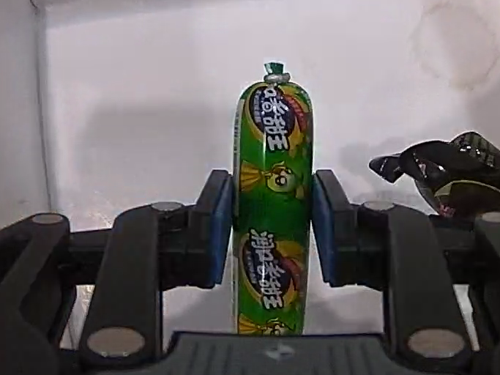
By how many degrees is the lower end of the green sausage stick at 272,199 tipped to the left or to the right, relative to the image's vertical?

To the left by 2°.

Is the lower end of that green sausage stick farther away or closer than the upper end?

Farther away.

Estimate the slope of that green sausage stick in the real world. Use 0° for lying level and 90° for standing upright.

20°.

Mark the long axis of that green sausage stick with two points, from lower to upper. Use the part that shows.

268,335 and 277,62

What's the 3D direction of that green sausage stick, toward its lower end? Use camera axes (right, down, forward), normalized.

[-0.03, 0.99, 0.12]

